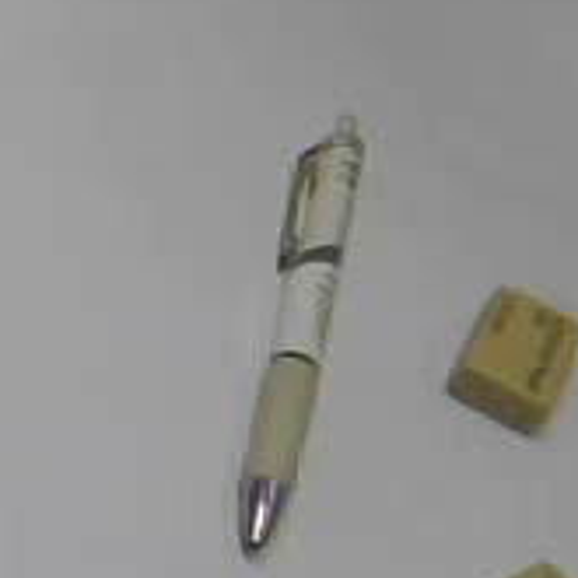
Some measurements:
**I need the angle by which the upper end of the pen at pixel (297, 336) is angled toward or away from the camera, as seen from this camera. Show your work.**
Ends: upper (339, 115); lower (254, 556)
Axis, lower to upper (right, down, forward): (0.14, -0.71, 0.69)
Result: Away from the camera by 43 degrees.

